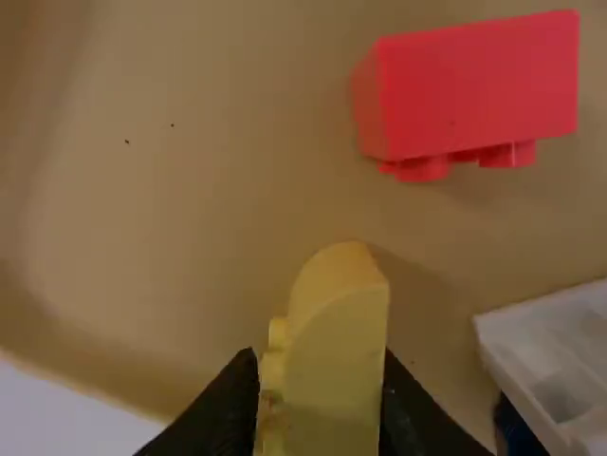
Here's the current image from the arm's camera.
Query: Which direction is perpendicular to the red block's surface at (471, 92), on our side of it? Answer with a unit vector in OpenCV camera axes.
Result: [0.00, 0.22, -0.98]
